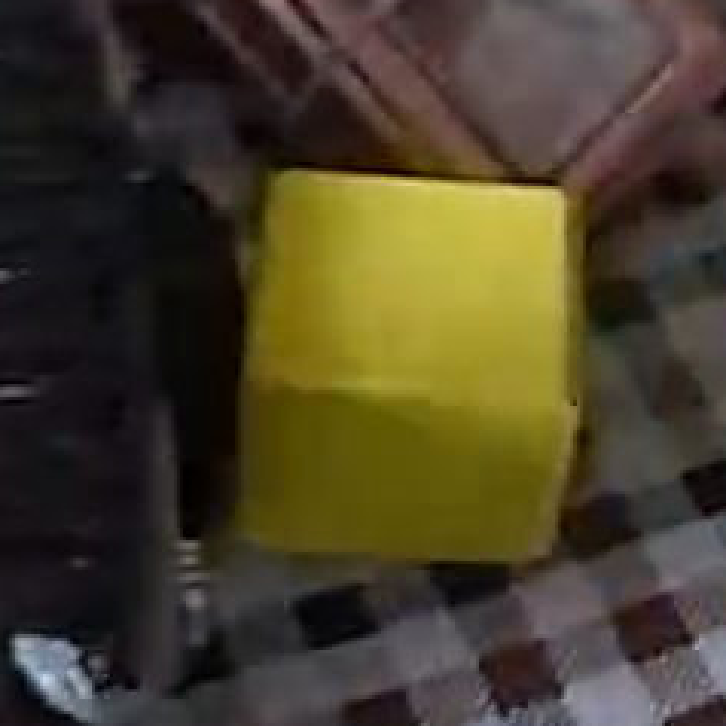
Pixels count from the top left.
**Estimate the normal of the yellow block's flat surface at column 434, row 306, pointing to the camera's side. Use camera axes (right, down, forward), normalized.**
[0.04, -0.55, -0.84]

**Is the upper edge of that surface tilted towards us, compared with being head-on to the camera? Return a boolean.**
false

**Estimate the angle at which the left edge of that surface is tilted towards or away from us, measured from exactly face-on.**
5° towards

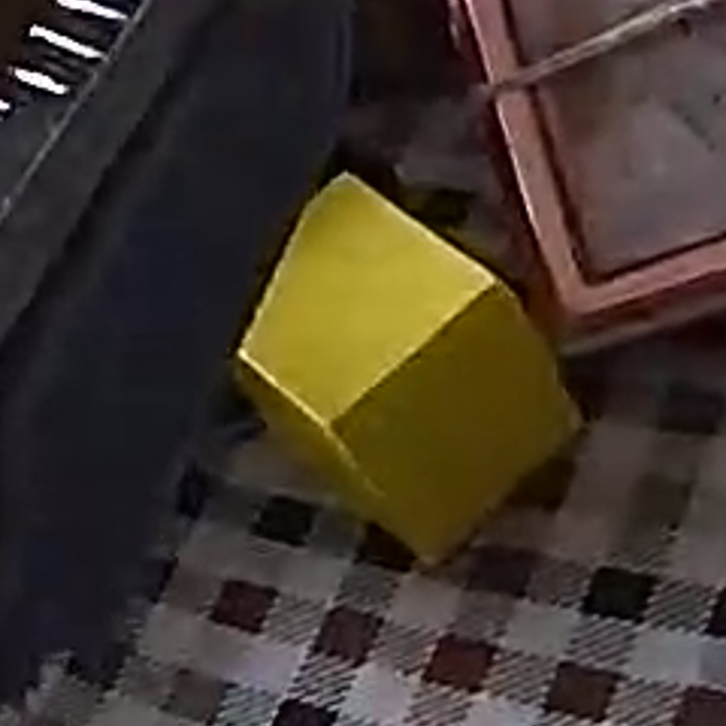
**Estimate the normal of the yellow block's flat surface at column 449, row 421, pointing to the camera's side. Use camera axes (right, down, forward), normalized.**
[0.48, 0.47, -0.74]

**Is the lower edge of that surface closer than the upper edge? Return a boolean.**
false

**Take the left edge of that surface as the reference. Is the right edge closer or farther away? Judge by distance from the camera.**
farther away

